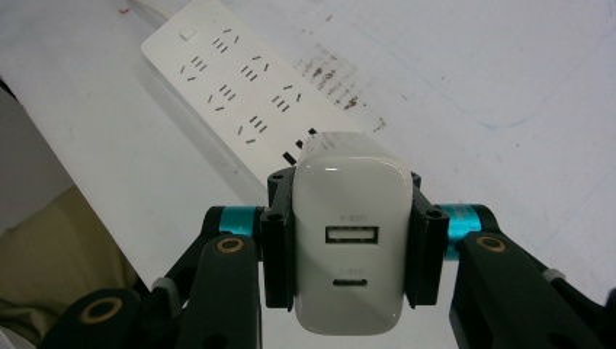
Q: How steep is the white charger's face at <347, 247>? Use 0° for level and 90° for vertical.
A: 30 degrees
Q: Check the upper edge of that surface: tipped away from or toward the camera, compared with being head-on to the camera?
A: Toward the camera
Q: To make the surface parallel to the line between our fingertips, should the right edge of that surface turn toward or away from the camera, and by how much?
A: Turn it away from the camera by 1 degree
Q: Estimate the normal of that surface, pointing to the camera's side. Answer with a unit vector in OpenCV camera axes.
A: [-0.02, 0.25, -0.97]
